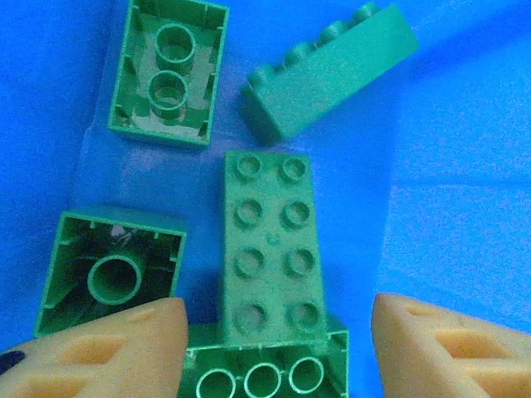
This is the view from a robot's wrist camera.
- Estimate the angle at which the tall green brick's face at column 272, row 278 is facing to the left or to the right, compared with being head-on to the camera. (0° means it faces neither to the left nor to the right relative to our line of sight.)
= 14 degrees right
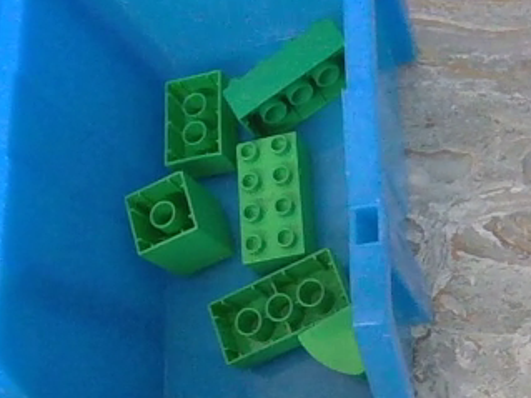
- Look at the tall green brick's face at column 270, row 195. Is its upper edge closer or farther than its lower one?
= farther
